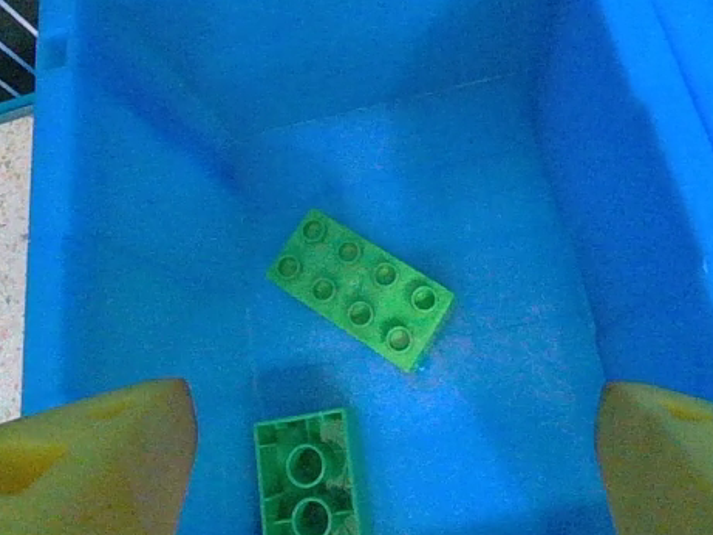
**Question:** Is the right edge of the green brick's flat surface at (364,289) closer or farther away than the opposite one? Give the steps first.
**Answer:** Normal (right, down, forward): [-0.20, -0.18, -0.96]
Result: closer

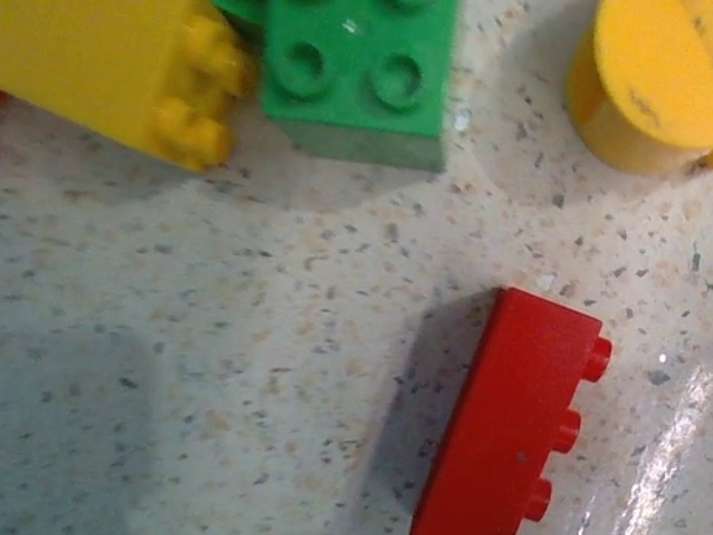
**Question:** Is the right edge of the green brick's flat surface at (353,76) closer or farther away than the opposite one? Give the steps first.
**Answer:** Normal (right, down, forward): [-0.19, 0.05, -0.98]
Result: closer

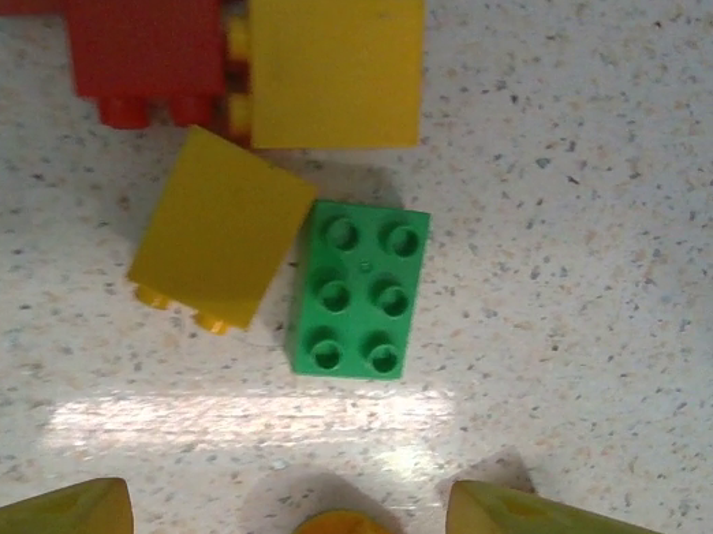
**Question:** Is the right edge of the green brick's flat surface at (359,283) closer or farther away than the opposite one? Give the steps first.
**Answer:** Normal (right, down, forward): [0.28, 0.17, -0.95]
Result: farther away

